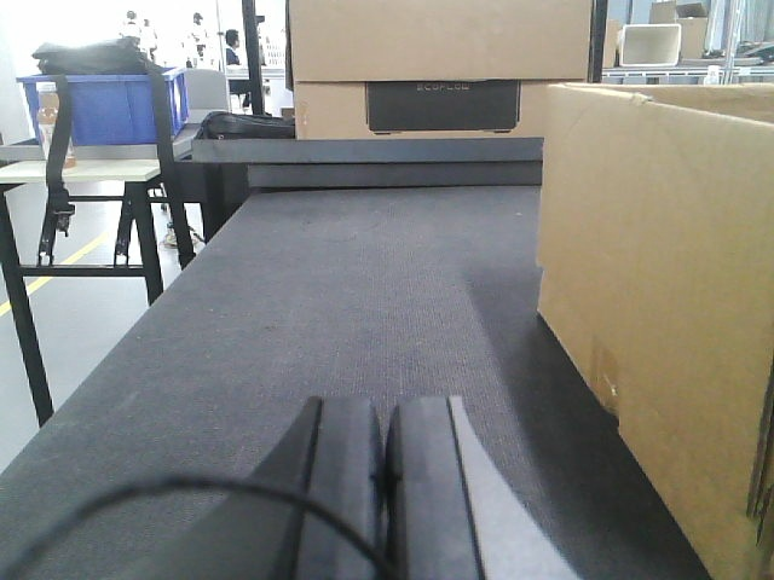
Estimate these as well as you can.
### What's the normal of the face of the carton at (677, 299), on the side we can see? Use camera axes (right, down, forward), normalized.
[-1.00, 0.07, 0.00]

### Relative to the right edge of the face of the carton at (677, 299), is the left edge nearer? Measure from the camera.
no

